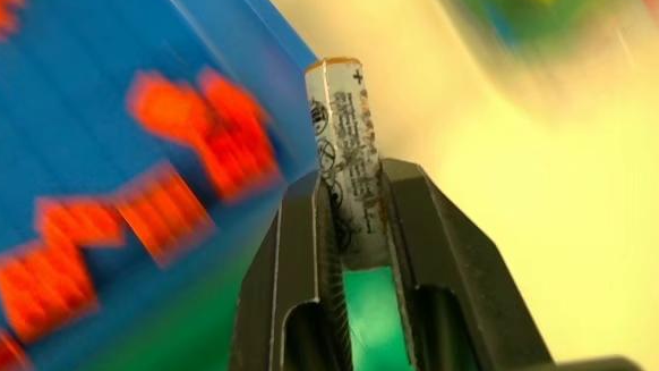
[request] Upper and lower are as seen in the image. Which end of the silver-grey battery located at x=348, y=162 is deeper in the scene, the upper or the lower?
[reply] upper
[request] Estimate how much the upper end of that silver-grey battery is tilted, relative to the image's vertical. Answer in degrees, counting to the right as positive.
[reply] -11
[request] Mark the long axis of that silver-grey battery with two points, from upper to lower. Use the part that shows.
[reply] x=329, y=58 and x=368, y=268
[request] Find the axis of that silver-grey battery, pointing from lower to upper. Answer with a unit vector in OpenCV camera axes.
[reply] (-0.17, -0.98, 0.13)
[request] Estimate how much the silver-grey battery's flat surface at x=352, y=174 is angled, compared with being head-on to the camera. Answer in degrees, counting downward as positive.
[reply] -8
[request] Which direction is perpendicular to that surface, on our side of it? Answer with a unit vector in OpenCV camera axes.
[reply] (-0.02, -0.11, -0.99)
